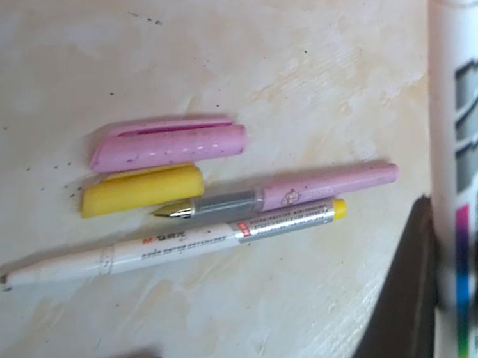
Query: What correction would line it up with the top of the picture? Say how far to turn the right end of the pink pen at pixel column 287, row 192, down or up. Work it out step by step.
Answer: Ends: right column 398, row 169; left column 152, row 220
Result: Turn it 12° down
